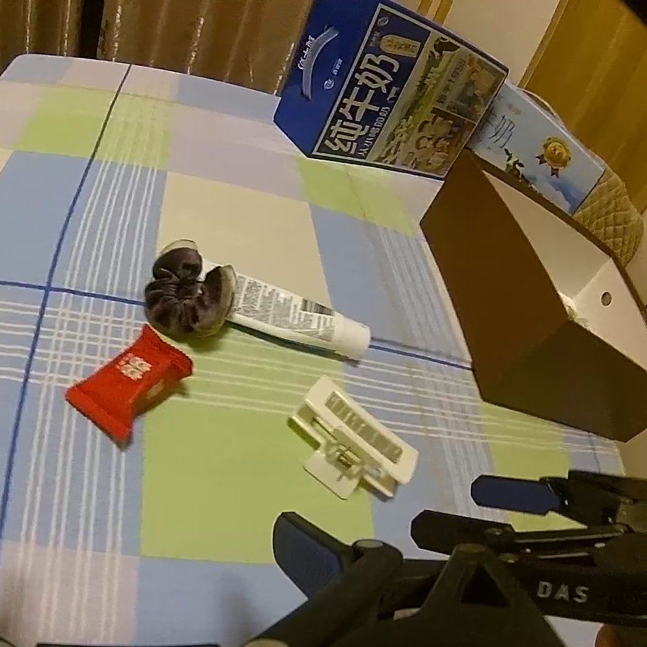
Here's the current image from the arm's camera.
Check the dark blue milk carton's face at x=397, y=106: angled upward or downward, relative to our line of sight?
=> down
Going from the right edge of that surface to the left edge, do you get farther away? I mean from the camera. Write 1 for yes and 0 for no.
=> 0
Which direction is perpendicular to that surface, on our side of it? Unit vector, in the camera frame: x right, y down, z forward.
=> (0.44, 0.79, -0.42)
